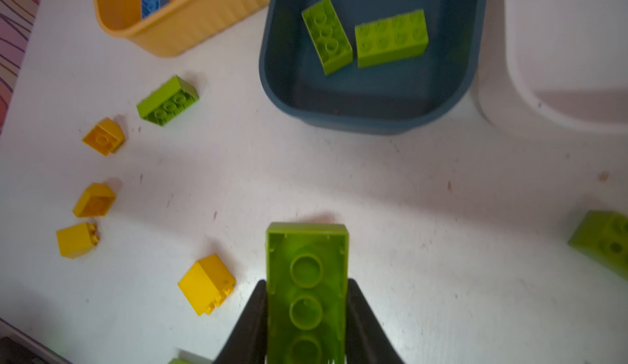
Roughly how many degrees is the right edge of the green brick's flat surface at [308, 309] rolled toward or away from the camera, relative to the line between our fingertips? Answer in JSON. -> {"direction": "away", "degrees": 1}
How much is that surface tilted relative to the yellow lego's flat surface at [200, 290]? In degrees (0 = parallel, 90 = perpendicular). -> 16 deg
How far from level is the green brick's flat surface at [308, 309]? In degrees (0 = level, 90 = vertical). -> 16 deg
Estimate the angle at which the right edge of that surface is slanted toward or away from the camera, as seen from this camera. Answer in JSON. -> {"direction": "away", "degrees": 3}
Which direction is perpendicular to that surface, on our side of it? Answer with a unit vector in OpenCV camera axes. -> (0.08, -0.01, -1.00)
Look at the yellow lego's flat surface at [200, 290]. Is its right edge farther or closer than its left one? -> Closer
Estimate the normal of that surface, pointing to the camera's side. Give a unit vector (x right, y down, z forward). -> (-0.19, -0.06, -0.98)
